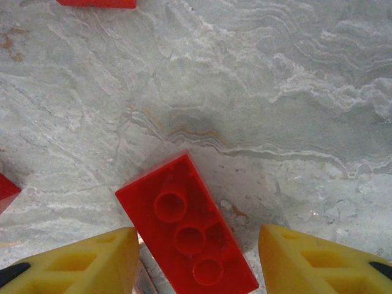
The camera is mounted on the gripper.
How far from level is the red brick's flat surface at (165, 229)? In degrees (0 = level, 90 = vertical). 4°
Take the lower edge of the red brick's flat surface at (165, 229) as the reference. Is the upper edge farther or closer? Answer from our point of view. closer
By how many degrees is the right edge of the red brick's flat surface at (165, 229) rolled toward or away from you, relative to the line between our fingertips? away from me by 6°
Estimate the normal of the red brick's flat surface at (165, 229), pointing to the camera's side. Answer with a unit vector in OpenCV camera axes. x=0.10, y=0.10, z=-0.99
